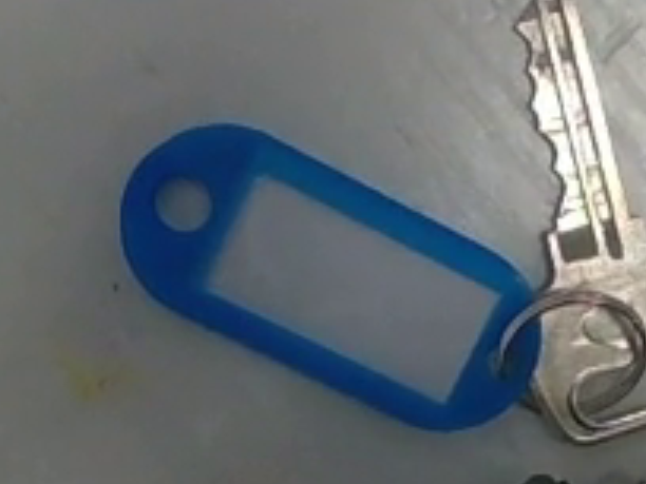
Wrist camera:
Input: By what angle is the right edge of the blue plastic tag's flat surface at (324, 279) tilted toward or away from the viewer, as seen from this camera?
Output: toward by 4°
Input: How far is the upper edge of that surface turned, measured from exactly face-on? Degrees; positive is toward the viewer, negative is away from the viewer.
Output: 5
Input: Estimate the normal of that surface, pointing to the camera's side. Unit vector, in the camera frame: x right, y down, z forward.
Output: [-0.07, 0.06, -1.00]
